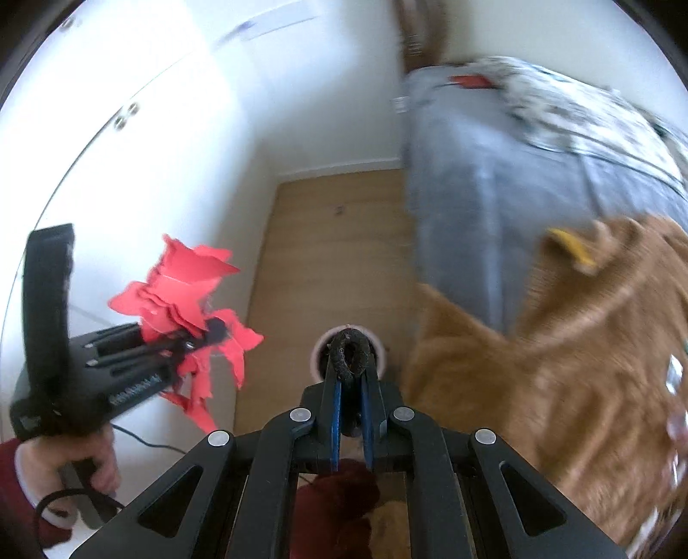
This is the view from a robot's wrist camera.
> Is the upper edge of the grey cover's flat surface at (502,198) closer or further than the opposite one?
further
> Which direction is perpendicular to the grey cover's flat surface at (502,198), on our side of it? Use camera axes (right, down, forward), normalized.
x=-0.26, y=-0.43, z=-0.87
